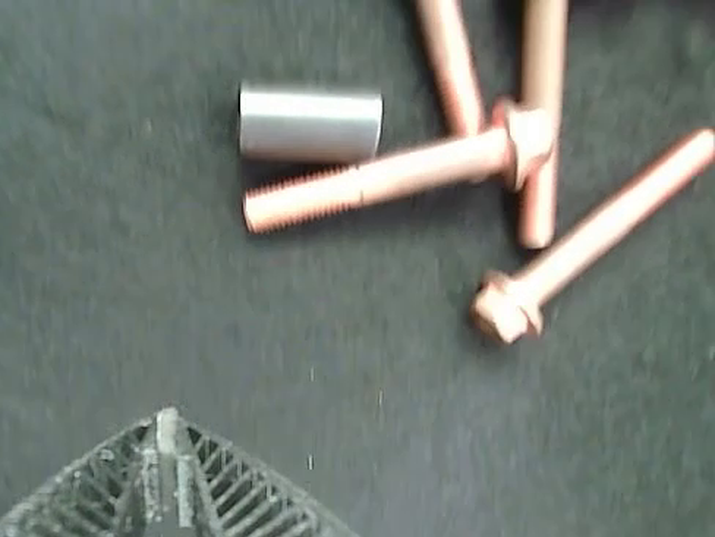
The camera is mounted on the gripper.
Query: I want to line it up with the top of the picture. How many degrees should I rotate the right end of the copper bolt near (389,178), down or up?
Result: turn it 15 deg down
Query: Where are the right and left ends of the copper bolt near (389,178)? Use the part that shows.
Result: (553,134) and (244,216)
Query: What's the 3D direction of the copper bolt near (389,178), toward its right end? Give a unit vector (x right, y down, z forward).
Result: x=0.97, y=-0.22, z=-0.01
